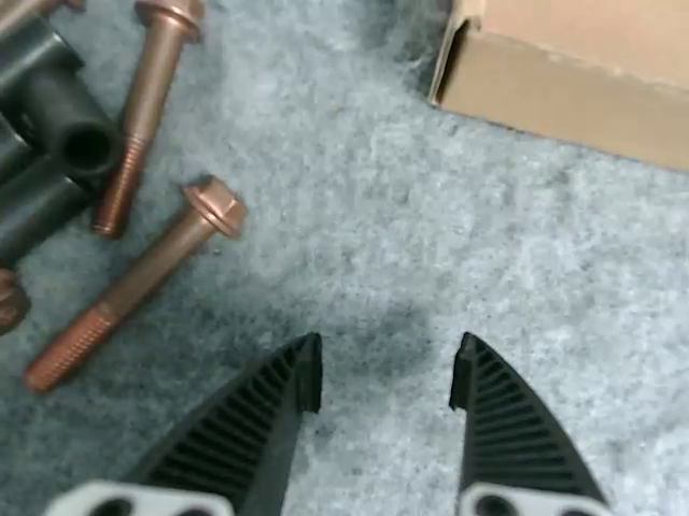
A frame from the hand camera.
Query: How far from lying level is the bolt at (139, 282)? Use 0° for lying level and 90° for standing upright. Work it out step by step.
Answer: Ends: right (231, 192); left (31, 389)
Axis, left to right (right, down, forward): (0.70, -0.72, 0.05)
Up: (-0.02, -0.15, -0.99)
Result: 3 degrees.
